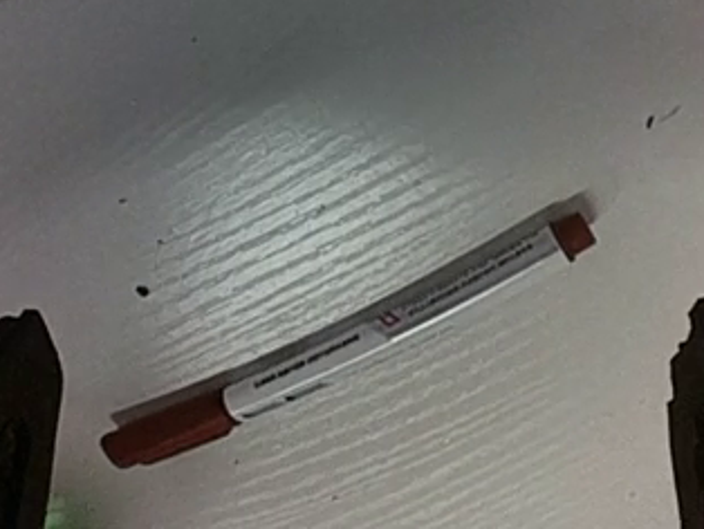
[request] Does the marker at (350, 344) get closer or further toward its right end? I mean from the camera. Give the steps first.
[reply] Ends: right (579, 210); left (108, 457)
Axis, left to right (right, down, forward): x=0.83, y=-0.48, z=-0.28
Result: Closer
